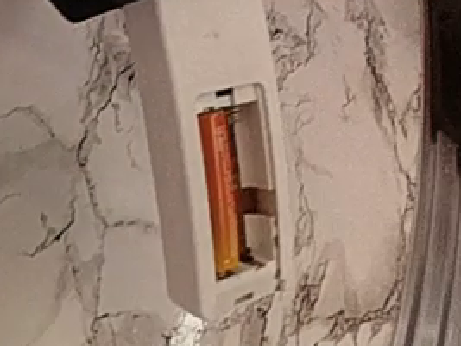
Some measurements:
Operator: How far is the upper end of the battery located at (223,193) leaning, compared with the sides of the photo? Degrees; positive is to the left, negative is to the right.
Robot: 5
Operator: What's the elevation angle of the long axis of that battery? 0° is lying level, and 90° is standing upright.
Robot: 28°
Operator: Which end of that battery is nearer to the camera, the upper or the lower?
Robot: upper
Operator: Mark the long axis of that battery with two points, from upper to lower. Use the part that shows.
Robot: (215,109) and (228,277)
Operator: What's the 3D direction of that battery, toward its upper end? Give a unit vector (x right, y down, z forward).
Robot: [-0.08, -0.98, -0.19]
